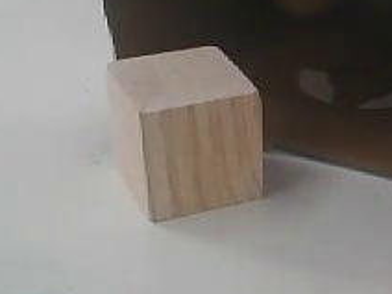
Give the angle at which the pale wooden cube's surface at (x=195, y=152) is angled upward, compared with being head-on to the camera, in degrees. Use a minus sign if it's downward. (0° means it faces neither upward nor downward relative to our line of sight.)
-29
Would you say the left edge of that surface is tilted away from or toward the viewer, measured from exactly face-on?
Toward
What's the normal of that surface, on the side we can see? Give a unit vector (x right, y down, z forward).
(0.34, 0.45, -0.83)
